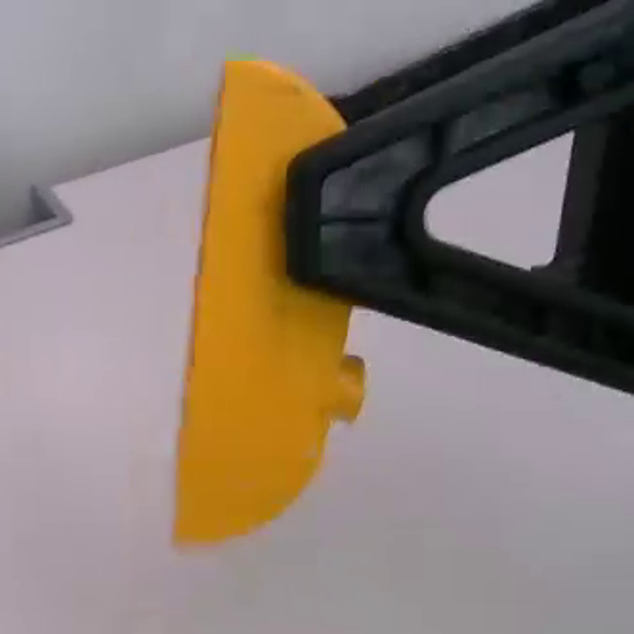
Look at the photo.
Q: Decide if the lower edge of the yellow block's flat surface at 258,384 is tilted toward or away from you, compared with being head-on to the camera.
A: Away from me.
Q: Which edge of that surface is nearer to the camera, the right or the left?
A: The left edge.
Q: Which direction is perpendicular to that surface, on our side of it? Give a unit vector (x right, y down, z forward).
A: (0.26, 0.11, -0.96)
